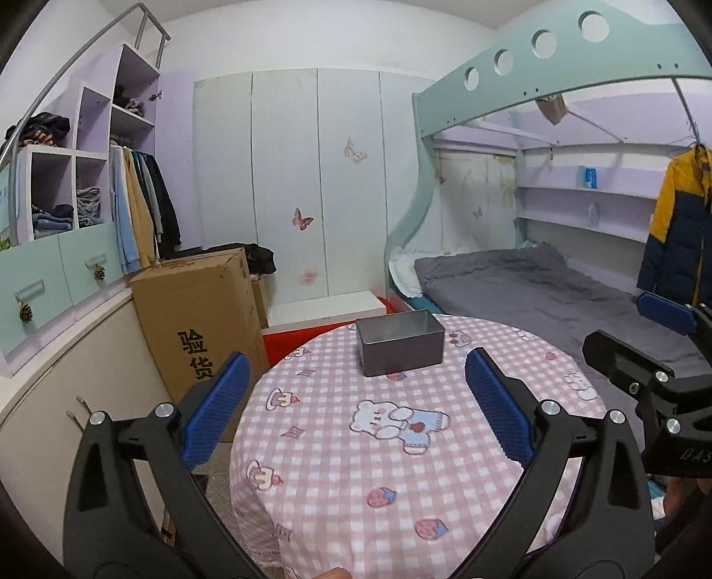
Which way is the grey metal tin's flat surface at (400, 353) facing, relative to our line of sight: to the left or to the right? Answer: Right
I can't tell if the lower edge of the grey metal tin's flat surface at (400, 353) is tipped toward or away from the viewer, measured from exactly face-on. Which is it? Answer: Away
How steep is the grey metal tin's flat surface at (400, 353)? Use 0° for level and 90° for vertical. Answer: 89°
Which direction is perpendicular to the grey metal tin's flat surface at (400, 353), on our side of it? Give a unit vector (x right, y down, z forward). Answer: x=0.11, y=0.30, z=-0.95
